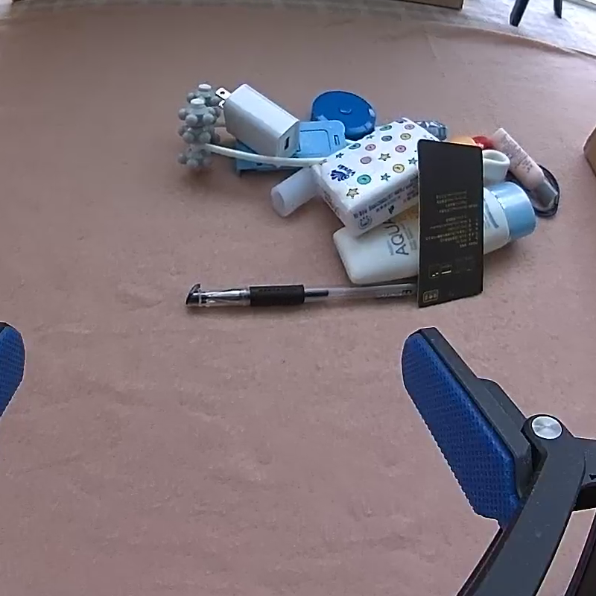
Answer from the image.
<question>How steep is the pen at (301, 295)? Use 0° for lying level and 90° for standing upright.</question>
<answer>1 deg.</answer>
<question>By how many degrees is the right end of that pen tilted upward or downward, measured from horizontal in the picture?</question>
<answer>2 deg upward.</answer>
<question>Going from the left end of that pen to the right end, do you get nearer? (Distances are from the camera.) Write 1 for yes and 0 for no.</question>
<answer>0</answer>
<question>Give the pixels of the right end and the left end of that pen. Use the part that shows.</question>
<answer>(417, 288) and (185, 296)</answer>
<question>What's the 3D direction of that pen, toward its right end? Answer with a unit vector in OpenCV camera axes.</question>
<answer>(0.98, -0.03, 0.20)</answer>
